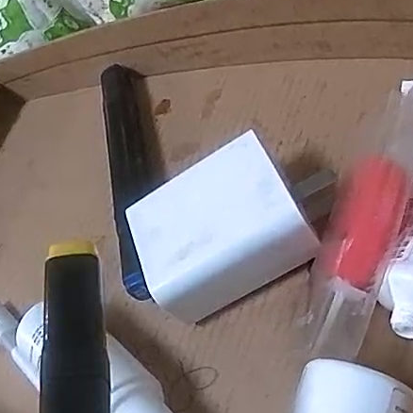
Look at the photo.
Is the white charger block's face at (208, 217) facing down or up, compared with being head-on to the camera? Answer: Up.
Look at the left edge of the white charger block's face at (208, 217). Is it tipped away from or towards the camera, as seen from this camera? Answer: Away.
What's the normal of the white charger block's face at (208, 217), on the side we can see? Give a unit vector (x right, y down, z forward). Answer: [-0.48, -0.48, -0.73]
